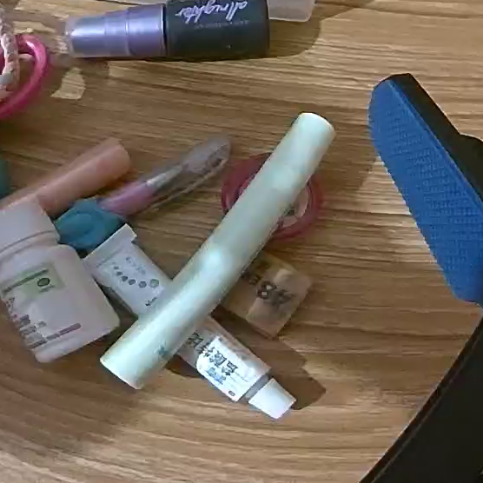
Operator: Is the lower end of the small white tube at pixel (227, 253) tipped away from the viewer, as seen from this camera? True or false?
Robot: False
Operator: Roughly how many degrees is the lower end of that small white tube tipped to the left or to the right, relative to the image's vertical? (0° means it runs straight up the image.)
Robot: 38° to the left
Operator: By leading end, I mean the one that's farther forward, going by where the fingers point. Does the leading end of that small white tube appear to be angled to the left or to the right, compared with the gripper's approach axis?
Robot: To the right
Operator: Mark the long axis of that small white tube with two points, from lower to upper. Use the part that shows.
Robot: (118, 377) and (322, 117)
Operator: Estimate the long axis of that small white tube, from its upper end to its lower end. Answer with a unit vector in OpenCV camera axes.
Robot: (-0.55, 0.79, -0.25)
